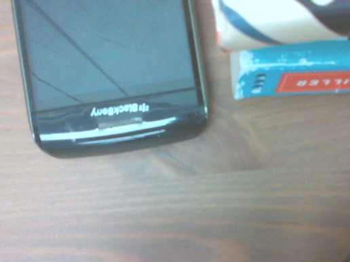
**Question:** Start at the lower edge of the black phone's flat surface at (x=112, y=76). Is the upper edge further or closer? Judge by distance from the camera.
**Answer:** further

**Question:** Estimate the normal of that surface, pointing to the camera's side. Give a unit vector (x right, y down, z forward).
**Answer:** [-0.03, -0.12, -0.99]

